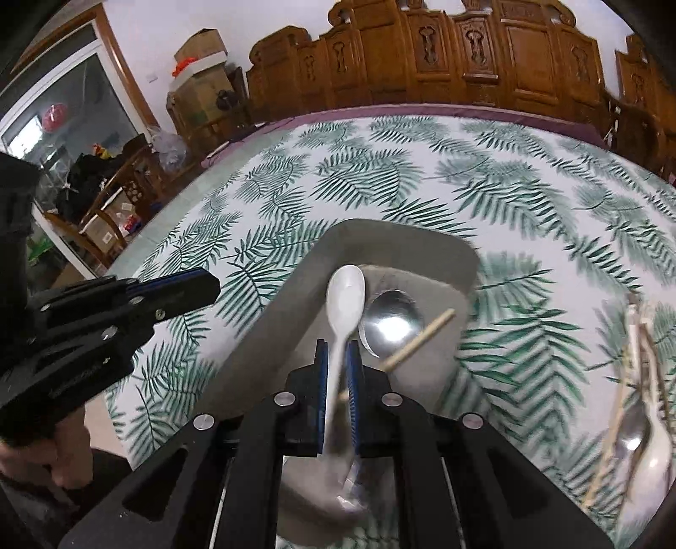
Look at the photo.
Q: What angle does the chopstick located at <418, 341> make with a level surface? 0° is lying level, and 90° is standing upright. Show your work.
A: Ends: right <454, 309>; left <381, 372>
Axis, left to right (right, down, forward): (0.79, -0.59, 0.13)
Up: (-0.29, -0.64, -0.71)
Result: 4 deg
